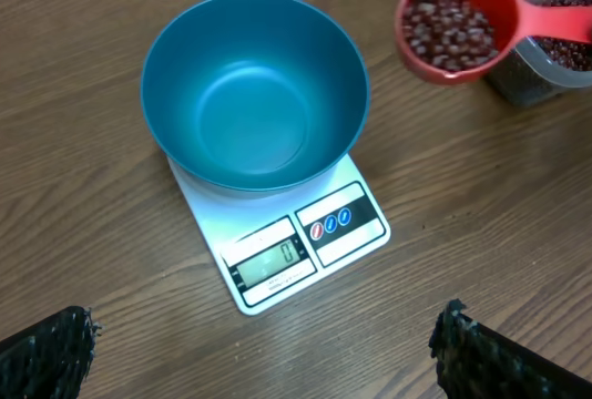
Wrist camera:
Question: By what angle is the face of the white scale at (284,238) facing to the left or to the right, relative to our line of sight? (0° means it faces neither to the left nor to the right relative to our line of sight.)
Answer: 8° right

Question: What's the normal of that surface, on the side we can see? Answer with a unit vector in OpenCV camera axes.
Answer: x=0.17, y=-0.20, z=-0.97

